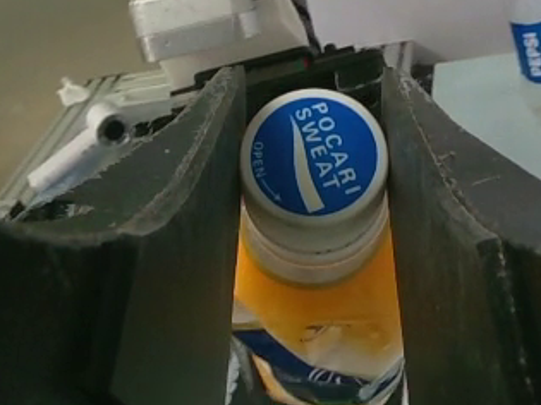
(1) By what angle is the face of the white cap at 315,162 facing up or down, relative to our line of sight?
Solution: Up by 26°.
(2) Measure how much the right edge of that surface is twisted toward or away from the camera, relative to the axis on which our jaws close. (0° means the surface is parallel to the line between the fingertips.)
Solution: 0°.
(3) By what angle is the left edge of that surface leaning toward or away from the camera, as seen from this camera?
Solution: Away from the camera by 1°.
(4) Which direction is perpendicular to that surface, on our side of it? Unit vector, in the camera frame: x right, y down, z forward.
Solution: (-0.07, -0.38, -0.92)
